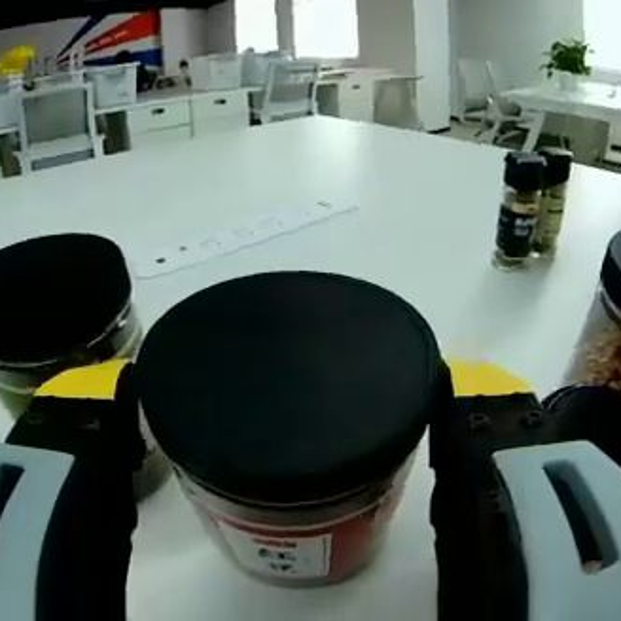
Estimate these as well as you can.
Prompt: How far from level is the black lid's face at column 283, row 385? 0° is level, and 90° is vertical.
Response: 3 degrees

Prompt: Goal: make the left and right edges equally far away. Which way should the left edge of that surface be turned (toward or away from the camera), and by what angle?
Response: Turn it 4 degrees toward the camera

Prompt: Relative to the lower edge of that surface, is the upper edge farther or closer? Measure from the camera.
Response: Farther

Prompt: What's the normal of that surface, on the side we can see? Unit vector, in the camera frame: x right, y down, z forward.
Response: (-0.01, -0.77, -0.64)

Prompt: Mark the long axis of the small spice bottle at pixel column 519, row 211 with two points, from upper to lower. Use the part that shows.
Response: column 527, row 153 and column 508, row 269

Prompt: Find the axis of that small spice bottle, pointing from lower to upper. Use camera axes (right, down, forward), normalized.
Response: (-0.01, -0.80, -0.59)

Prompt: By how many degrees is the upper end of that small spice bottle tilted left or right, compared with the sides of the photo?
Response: 9 degrees right

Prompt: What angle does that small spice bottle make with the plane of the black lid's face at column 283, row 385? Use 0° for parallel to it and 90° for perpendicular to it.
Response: 87 degrees

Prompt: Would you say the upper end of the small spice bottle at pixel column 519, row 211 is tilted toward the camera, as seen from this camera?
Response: Yes

